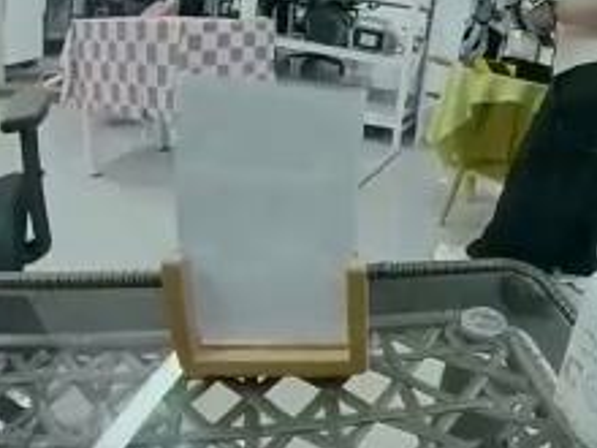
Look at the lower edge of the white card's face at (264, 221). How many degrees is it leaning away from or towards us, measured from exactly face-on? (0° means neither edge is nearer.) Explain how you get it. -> Normal (right, down, forward): x=-0.21, y=0.09, z=-0.97
Result: 5 degrees away
